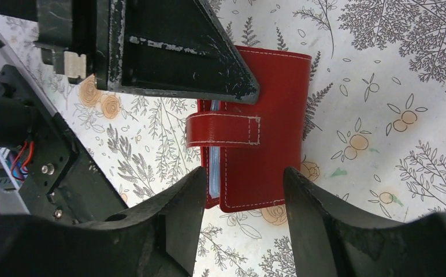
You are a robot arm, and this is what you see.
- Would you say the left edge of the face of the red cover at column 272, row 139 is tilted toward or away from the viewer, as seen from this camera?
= toward
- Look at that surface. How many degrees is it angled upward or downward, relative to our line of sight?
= 6° down
